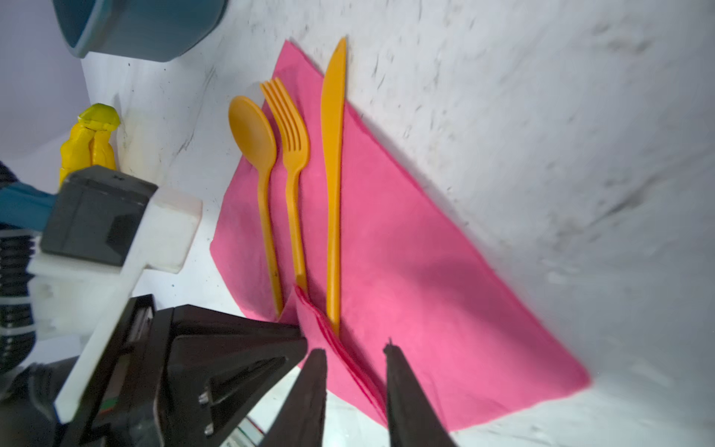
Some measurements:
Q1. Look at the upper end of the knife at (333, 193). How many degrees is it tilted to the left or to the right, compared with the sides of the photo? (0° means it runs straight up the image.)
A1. 0 deg

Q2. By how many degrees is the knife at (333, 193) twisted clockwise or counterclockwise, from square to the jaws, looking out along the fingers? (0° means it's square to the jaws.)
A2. clockwise by 1 deg

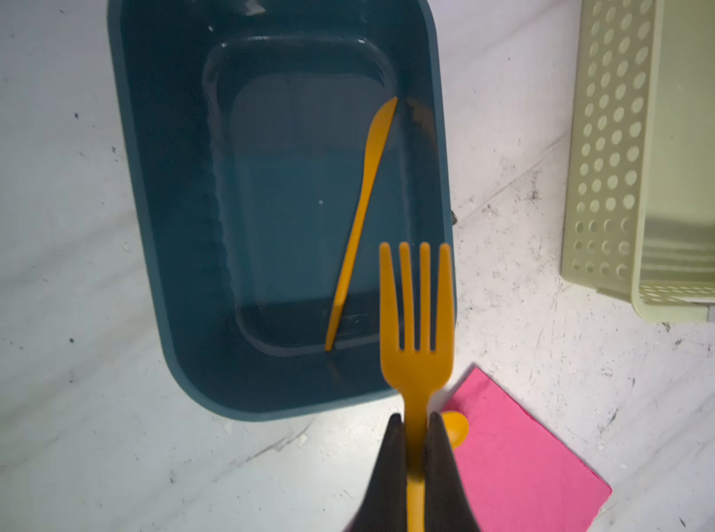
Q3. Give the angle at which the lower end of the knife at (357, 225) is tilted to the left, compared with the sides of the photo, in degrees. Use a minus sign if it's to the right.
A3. 13

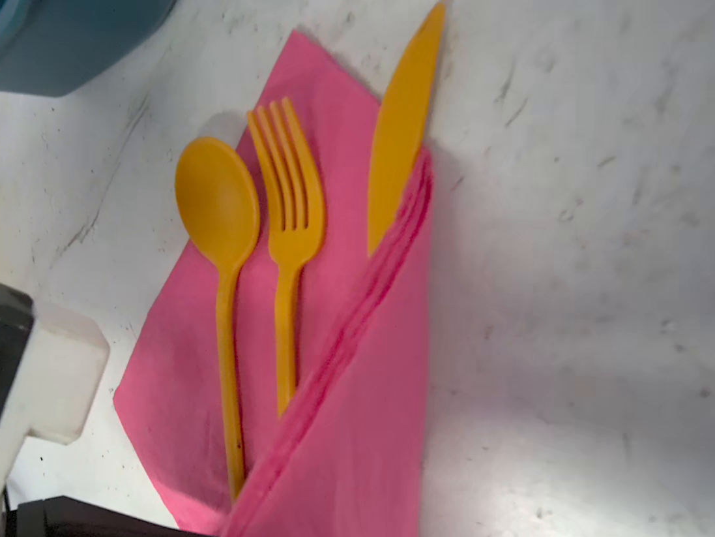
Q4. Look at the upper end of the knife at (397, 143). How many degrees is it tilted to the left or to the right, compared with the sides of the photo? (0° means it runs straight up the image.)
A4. to the right by 14 deg

